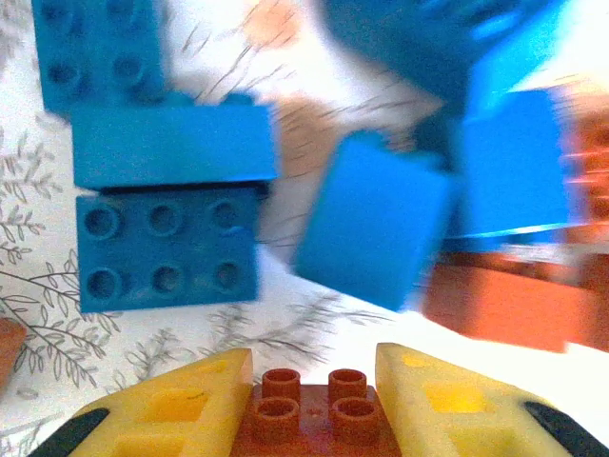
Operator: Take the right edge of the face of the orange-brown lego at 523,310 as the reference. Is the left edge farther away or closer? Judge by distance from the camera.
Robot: closer
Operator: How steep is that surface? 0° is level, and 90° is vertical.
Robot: 0°
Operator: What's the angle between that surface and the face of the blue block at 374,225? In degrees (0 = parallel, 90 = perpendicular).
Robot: 0°
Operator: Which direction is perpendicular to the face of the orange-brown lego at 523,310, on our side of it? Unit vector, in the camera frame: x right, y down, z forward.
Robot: x=0.09, y=-0.05, z=-0.99
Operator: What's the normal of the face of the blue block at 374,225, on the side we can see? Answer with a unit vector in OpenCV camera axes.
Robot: x=0.09, y=-0.04, z=-1.00
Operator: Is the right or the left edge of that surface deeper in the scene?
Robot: the right edge
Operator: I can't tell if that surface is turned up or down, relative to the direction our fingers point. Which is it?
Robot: up
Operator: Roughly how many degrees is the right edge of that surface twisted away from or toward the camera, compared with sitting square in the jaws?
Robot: 6° away from the camera
